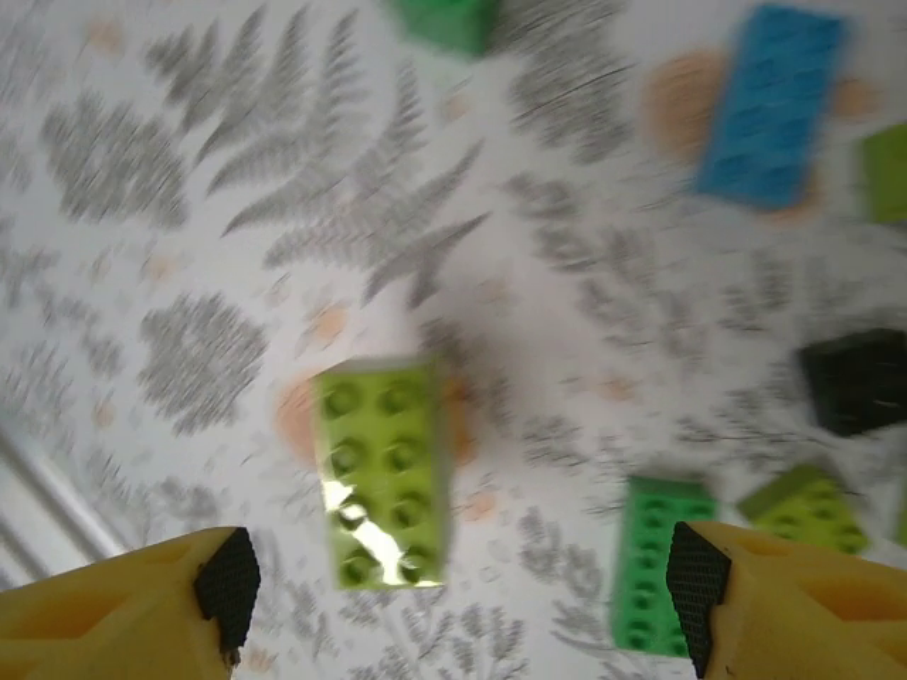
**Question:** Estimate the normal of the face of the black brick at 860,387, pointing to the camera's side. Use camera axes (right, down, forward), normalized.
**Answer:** [-0.18, 0.12, -0.98]

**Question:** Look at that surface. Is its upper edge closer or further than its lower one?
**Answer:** Closer

